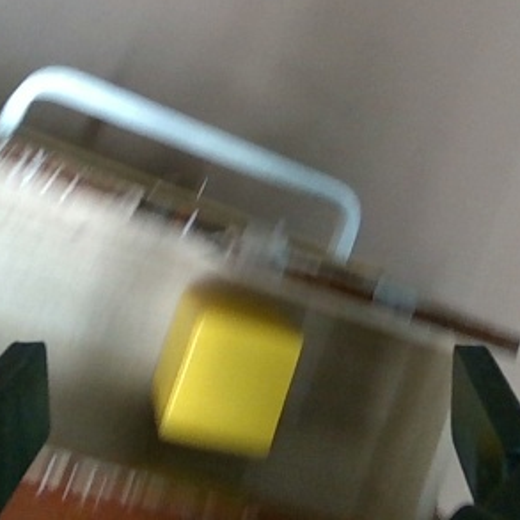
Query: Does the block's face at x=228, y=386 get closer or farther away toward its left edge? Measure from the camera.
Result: Closer.
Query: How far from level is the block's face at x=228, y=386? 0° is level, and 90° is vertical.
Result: 1 degree.
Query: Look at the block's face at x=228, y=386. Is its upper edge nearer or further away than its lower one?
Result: Nearer.
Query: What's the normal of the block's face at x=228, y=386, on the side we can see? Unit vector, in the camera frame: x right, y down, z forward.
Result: x=0.25, y=0.22, z=-0.94
